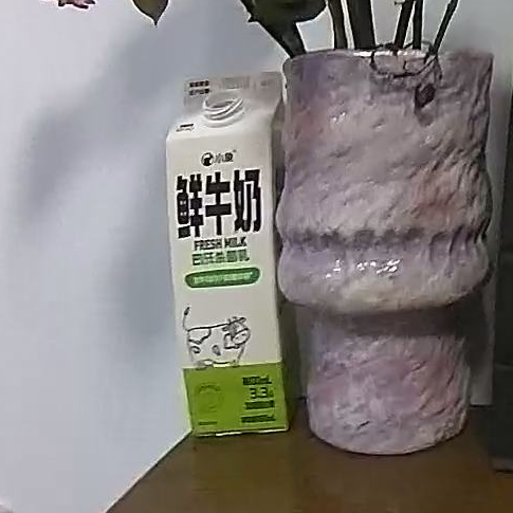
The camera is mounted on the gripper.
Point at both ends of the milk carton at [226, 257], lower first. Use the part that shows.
[246, 438] and [223, 75]
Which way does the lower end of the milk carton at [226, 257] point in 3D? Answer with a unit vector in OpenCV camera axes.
[0.09, 0.98, 0.16]
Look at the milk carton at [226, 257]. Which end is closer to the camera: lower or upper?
Upper
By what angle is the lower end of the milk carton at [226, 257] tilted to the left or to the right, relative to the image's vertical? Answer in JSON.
{"direction": "right", "degrees": 4}
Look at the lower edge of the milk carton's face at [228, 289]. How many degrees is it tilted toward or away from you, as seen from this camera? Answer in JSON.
{"direction": "away", "degrees": 13}
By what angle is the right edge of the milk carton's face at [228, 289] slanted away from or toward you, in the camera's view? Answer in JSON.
{"direction": "toward", "degrees": 14}
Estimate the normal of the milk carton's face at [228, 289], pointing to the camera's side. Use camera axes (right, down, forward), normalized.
[-0.21, 0.18, -0.96]
